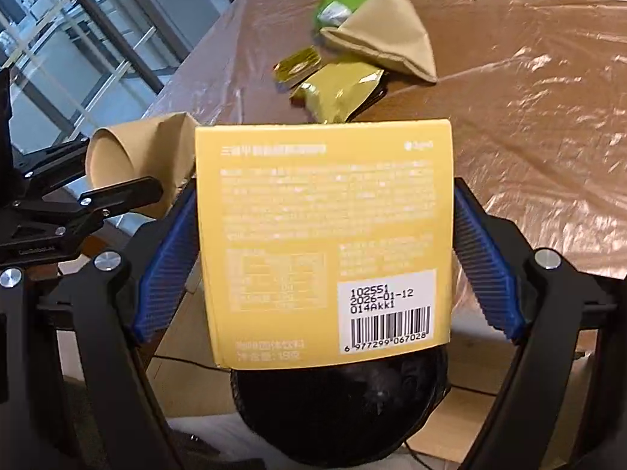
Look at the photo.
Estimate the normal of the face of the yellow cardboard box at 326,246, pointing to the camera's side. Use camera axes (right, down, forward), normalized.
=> x=0.12, y=0.23, z=-0.97
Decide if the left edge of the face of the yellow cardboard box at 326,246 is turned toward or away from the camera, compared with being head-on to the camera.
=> toward
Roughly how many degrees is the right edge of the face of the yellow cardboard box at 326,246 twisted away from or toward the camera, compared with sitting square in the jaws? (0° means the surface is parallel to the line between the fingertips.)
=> 9 degrees away
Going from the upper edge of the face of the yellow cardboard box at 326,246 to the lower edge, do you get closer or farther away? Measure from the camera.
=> farther away
